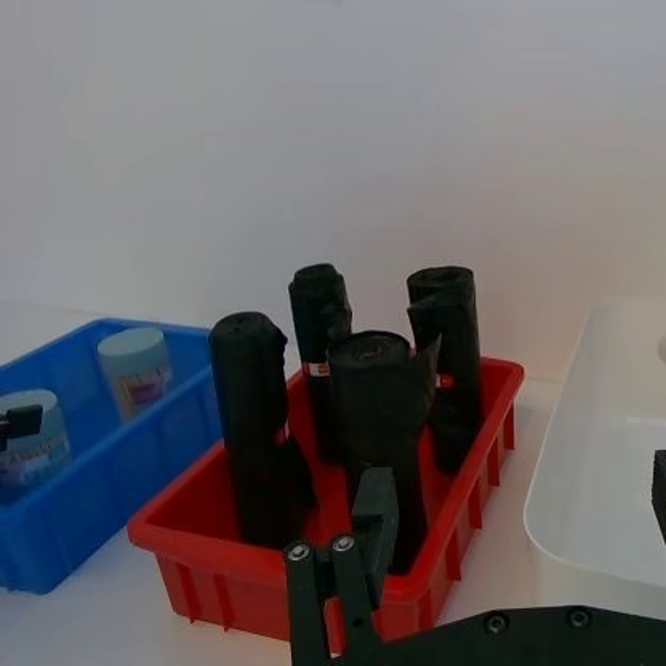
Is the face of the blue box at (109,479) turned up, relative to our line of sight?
No.
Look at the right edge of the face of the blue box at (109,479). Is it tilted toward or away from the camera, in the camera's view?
Away.
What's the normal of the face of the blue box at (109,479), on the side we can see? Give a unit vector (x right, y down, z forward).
x=0.87, y=0.19, z=-0.45
